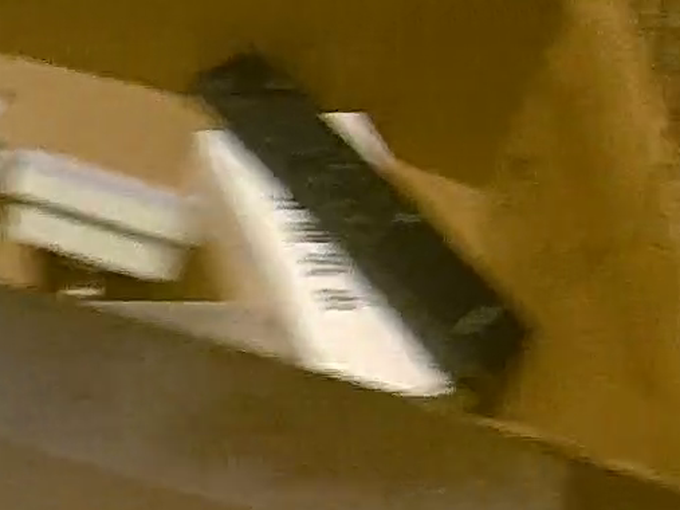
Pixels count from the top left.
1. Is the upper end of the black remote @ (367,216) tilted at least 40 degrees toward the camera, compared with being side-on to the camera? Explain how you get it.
Ends: upper (213,59); lower (506,385)
Axis, lower to upper (right, down, forward): [-0.66, -0.69, 0.30]
Result: No.
